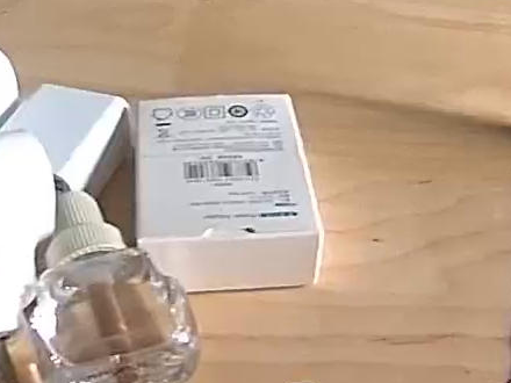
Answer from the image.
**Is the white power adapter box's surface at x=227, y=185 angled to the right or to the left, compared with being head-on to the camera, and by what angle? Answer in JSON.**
{"direction": "right", "degrees": 1}

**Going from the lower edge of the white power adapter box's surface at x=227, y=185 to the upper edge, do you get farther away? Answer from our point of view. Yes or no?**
Yes

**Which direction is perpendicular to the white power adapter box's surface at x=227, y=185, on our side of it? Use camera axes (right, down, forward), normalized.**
x=0.04, y=-0.75, z=-0.66

